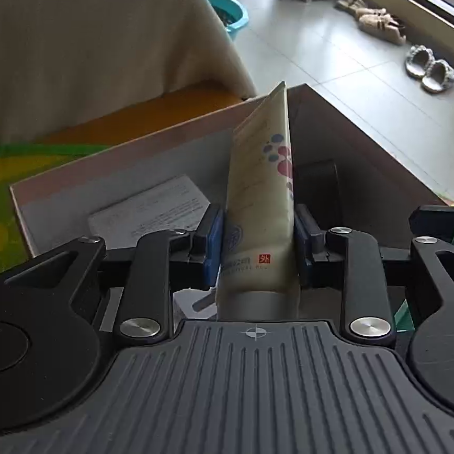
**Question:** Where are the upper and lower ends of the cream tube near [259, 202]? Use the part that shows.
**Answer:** [268, 81] and [250, 322]

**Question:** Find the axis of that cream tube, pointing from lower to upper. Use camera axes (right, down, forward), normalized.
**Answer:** x=0.11, y=-0.83, z=0.54

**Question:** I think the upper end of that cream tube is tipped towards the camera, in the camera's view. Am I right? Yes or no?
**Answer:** No.

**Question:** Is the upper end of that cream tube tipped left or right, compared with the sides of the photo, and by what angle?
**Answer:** Right by 4 degrees.

